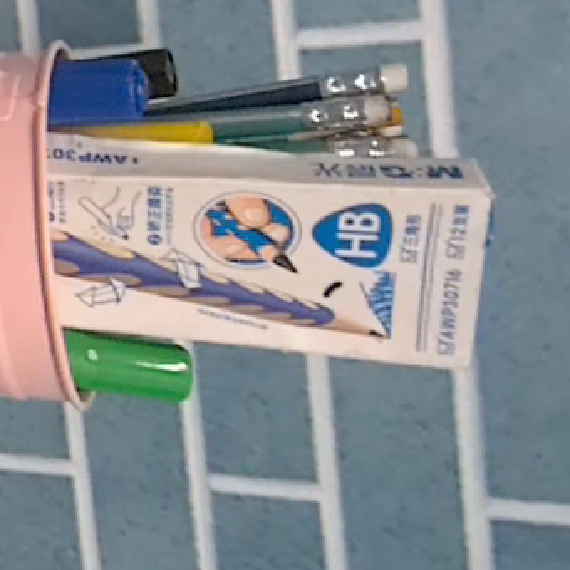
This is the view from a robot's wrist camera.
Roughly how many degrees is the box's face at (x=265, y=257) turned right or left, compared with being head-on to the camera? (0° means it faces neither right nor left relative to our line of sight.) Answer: 3° right
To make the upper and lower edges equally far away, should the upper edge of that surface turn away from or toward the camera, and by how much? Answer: turn it 34° away from the camera
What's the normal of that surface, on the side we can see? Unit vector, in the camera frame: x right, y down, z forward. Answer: [0.05, 0.58, -0.82]
